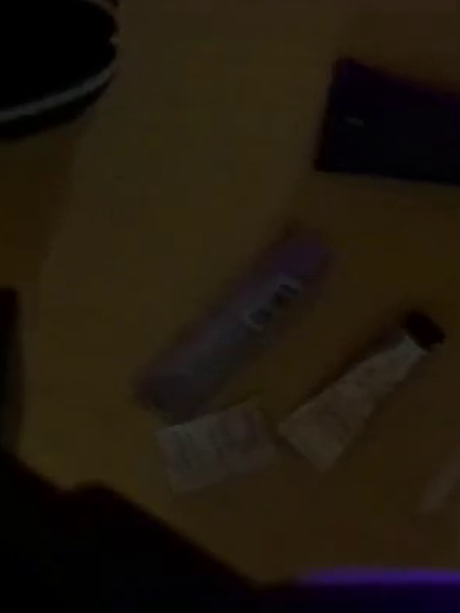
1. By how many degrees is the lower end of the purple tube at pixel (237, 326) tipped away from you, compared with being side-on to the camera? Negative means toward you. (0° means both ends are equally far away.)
11
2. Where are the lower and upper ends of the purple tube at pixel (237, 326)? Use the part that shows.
(153, 415) and (321, 237)
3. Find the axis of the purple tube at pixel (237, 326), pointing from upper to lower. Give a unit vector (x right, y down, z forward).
x=-0.67, y=0.72, z=0.18
